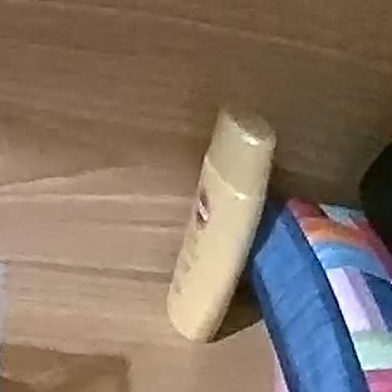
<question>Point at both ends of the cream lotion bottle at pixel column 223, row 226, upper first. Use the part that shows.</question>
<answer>column 254, row 114 and column 183, row 335</answer>
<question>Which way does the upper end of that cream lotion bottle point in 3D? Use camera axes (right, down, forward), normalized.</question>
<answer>(0.28, -0.85, -0.46)</answer>
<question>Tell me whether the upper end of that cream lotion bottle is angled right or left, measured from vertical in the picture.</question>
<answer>Right</answer>
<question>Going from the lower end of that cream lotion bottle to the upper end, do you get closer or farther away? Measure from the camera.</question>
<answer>Closer</answer>
